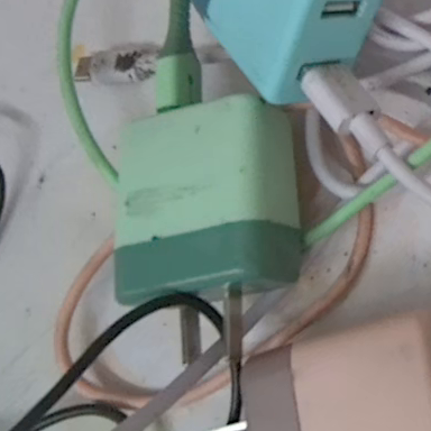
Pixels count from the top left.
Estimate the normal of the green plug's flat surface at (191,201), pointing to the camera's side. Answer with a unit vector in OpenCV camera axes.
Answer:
x=-0.51, y=-0.21, z=-0.84
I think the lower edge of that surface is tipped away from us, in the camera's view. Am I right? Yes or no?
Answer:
No.
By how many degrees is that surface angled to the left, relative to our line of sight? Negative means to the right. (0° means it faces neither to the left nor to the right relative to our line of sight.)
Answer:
33
